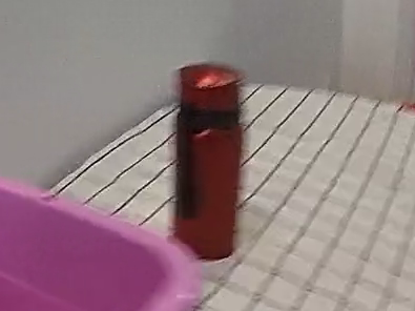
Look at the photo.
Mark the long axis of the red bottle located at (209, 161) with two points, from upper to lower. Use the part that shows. (212, 64) and (200, 259)
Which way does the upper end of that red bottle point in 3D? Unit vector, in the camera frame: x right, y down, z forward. x=0.09, y=-0.92, z=-0.38
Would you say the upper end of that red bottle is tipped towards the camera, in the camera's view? yes
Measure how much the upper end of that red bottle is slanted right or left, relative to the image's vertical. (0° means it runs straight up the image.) 4° right
